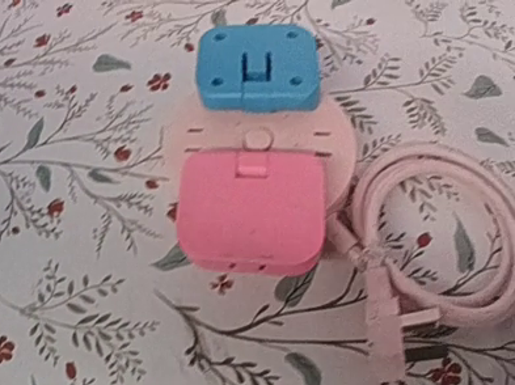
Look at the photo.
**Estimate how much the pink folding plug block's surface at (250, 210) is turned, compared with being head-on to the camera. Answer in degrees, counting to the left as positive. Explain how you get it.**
Normal (right, down, forward): [-0.05, -0.48, -0.88]
Result: 4

